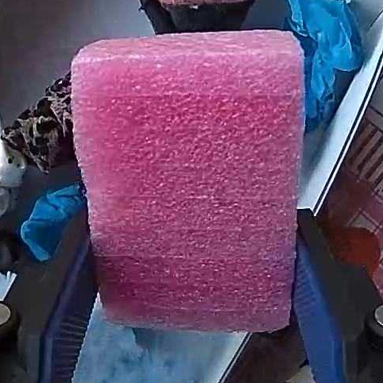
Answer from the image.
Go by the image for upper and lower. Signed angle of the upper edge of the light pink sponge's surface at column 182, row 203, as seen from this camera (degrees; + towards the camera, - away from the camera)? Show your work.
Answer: Normal (right, down, forward): (-0.08, 0.39, -0.92)
Result: 25
